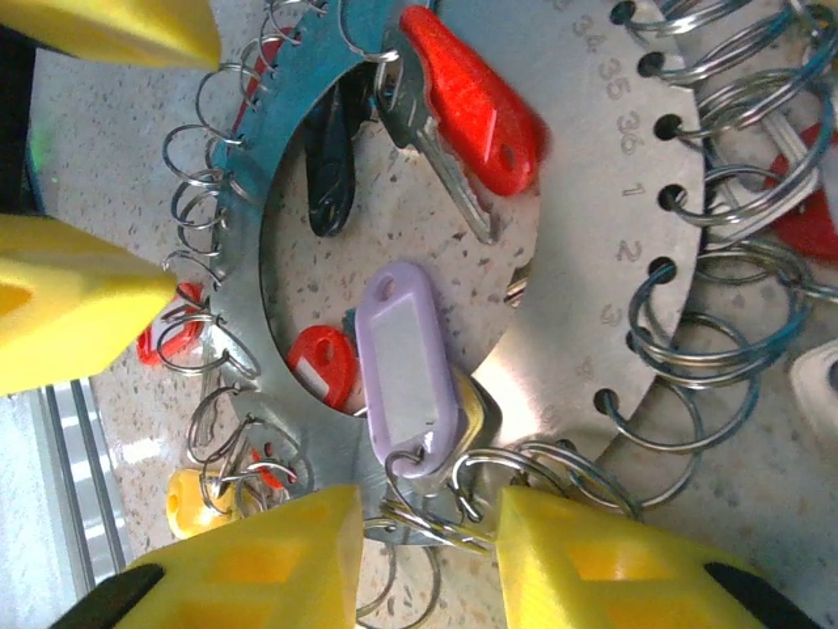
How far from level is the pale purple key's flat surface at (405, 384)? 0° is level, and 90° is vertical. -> 4 degrees.
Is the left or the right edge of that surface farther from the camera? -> Left.
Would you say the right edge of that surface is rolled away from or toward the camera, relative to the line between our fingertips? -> Toward.
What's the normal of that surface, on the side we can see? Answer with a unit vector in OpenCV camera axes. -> [-0.63, -0.16, -0.76]
